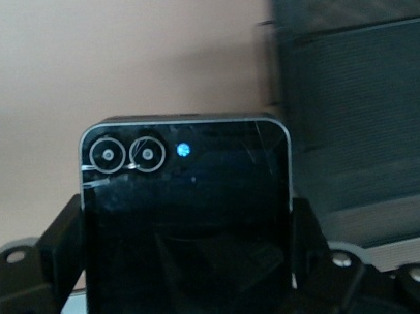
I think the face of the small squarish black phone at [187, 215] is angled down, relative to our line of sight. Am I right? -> Yes
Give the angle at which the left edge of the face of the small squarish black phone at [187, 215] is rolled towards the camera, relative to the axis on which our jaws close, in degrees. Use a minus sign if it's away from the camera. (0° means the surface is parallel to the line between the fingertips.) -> 2
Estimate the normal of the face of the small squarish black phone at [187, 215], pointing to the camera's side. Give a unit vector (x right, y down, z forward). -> (0.01, 0.27, -0.96)
